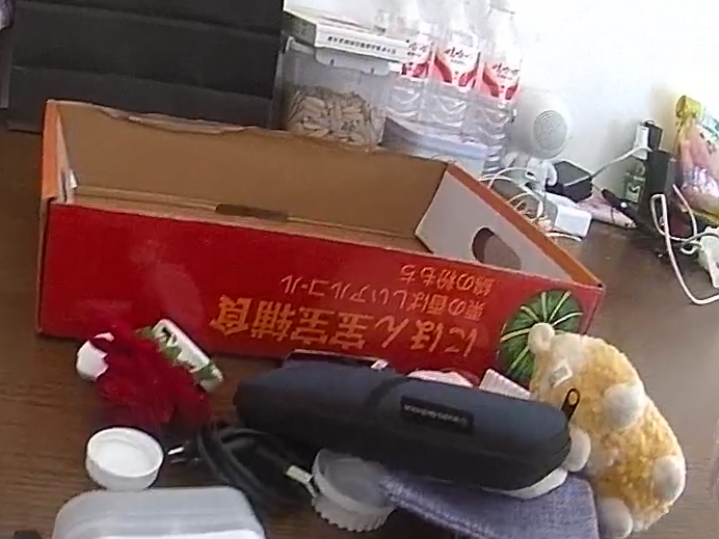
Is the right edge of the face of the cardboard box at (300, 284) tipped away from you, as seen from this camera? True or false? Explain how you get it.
Normal (right, down, forward): x=0.32, y=0.45, z=-0.83
Result: True

